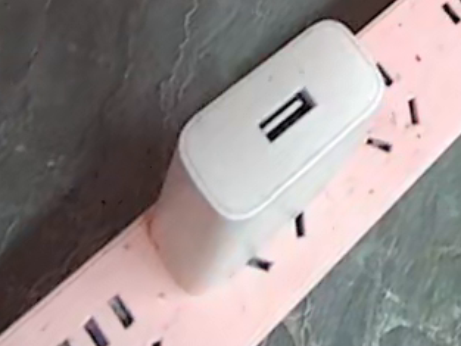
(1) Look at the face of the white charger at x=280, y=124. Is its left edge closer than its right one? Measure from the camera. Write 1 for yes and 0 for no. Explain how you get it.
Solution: Normal (right, down, forward): x=0.12, y=-0.28, z=-0.95
Result: 1
